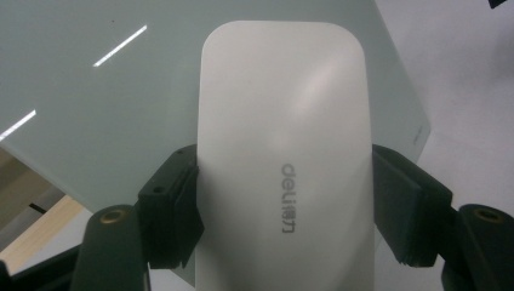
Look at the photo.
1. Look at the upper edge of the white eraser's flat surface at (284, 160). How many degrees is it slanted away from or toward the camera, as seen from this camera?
Away by 5 degrees
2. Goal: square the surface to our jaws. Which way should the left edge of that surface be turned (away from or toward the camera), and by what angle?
Turn it toward the camera by 1 degree
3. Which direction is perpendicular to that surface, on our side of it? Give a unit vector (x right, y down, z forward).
x=-0.03, y=-0.15, z=-0.99
